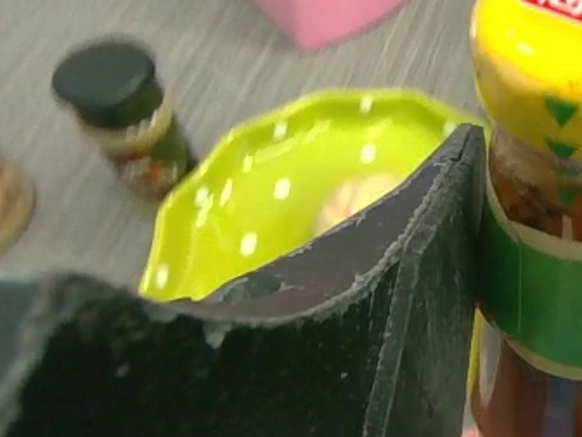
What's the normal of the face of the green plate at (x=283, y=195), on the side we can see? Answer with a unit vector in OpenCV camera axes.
[-0.15, -0.44, -0.88]
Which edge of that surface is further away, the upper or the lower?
Upper
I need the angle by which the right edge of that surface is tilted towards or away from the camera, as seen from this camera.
10 deg towards
